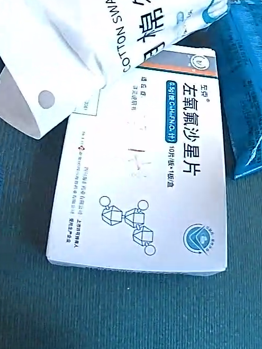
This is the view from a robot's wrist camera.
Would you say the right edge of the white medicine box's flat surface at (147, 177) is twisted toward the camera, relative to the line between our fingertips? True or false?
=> false
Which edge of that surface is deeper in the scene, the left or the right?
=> the right edge
